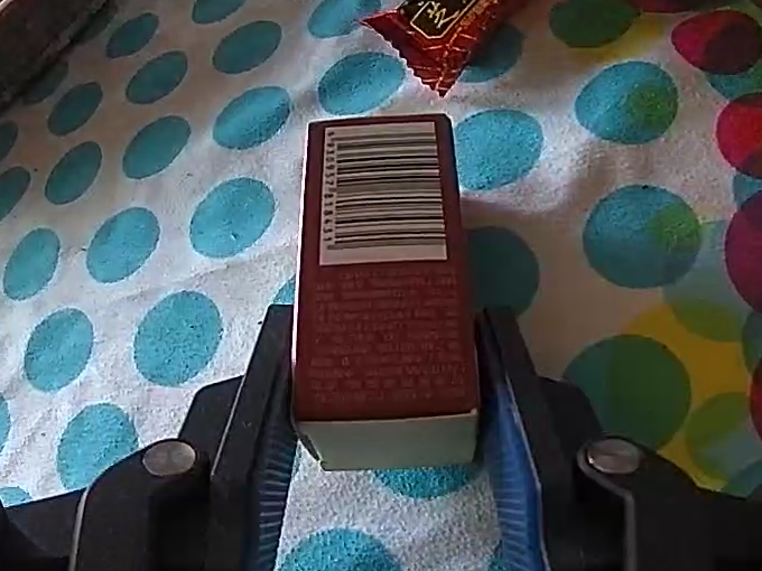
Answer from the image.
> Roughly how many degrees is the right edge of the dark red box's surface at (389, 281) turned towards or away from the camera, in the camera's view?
2 degrees towards
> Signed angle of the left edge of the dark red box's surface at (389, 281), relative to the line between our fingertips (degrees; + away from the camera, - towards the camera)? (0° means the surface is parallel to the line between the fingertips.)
2
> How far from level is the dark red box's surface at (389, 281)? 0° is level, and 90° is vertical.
16 degrees
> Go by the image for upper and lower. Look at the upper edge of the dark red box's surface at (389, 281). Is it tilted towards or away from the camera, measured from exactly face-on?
away
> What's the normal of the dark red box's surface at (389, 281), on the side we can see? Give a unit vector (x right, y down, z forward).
(-0.04, -0.48, -0.87)
